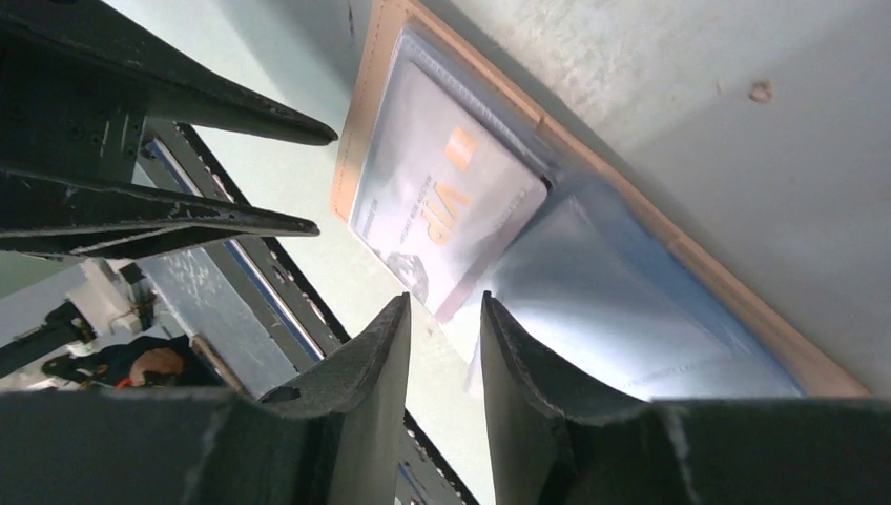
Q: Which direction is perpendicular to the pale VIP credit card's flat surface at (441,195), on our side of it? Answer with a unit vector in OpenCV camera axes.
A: x=-0.66, y=0.47, z=-0.59
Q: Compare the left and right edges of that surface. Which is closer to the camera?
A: Right
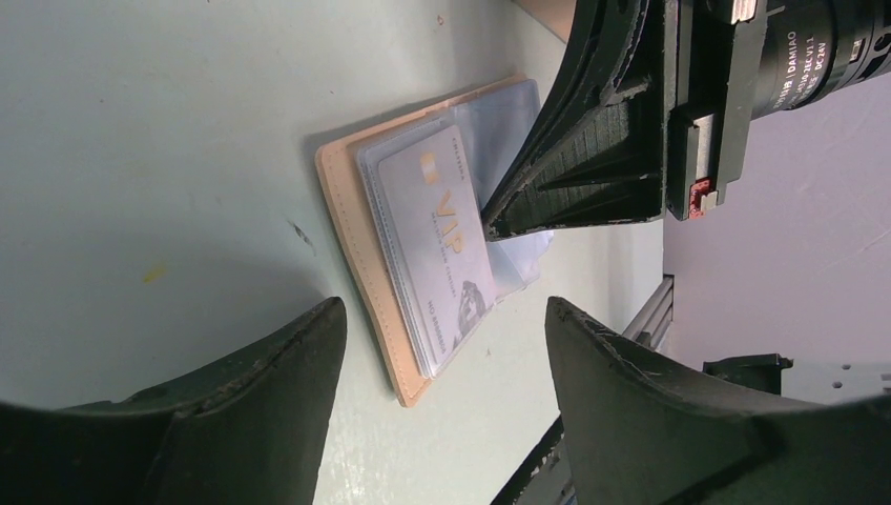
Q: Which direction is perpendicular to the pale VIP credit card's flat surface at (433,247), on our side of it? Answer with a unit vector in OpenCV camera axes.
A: x=0.80, y=0.01, z=-0.61
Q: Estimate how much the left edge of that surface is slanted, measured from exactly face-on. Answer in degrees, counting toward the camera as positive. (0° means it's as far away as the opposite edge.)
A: 51
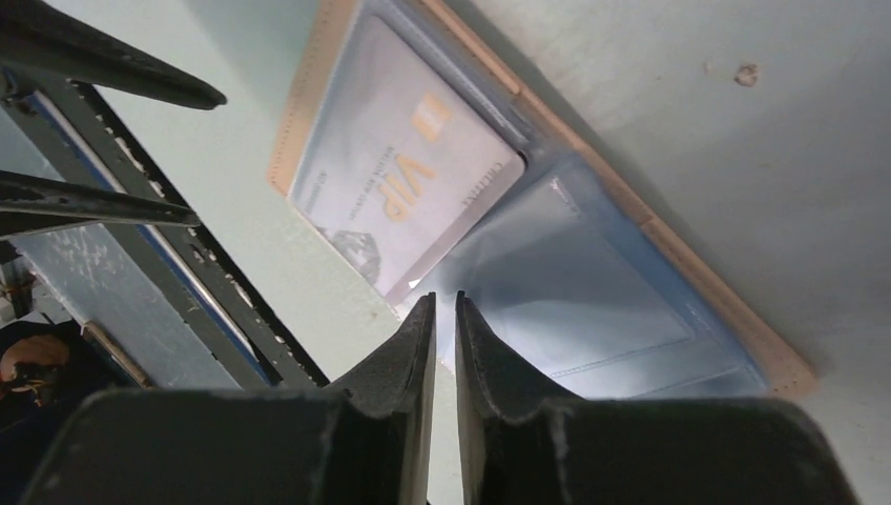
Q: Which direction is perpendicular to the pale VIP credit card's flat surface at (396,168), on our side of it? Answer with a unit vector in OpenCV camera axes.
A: x=-0.57, y=0.47, z=-0.67
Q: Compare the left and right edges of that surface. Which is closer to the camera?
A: Right
